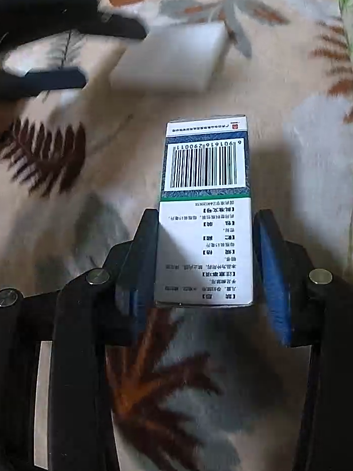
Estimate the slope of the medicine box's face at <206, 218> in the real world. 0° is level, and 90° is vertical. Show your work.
Normal (right, down, forward): (-0.22, -0.28, -0.93)
Up: (-0.37, -0.36, -0.86)
Result: 11°

